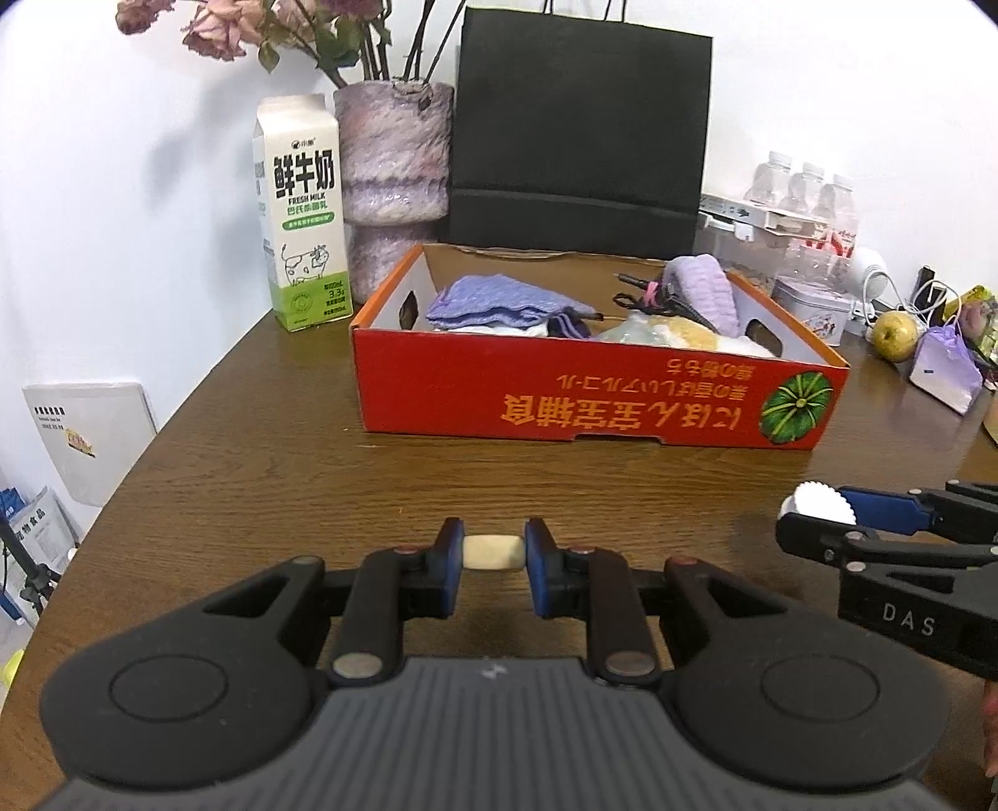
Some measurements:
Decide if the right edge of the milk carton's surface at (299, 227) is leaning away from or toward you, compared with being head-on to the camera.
away
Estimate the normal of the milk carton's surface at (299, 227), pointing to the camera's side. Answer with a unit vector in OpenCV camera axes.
[0.60, 0.43, -0.67]
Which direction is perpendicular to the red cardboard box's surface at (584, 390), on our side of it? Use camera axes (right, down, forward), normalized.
[-0.02, 0.57, -0.82]
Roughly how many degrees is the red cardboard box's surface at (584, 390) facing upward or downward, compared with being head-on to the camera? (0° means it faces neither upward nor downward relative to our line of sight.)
down by 34°
